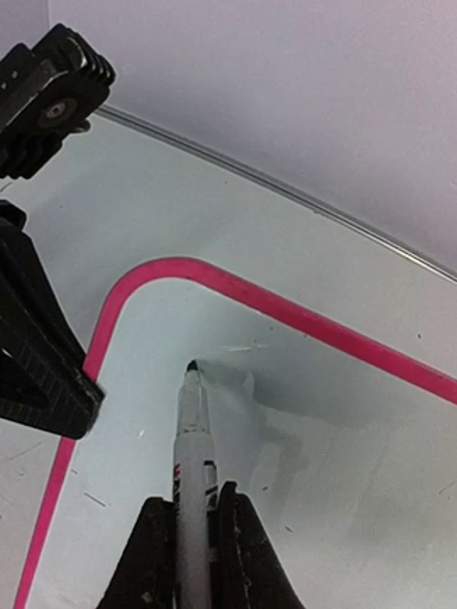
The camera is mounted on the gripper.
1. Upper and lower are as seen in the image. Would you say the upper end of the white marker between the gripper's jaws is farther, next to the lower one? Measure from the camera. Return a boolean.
True
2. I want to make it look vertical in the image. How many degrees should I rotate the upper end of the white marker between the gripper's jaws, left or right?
0 deg.
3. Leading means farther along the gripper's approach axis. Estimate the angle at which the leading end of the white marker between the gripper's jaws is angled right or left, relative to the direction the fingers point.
0 deg.
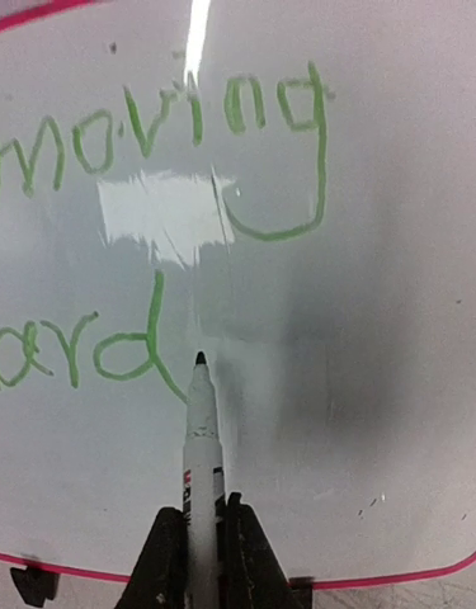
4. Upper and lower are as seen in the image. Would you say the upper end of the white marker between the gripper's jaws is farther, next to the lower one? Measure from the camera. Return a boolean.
True
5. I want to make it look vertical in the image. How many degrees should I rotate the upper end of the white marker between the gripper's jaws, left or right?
Turn it right by 1 deg.
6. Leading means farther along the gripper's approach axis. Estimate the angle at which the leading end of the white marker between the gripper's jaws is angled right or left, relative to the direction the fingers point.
Left by 1 deg.
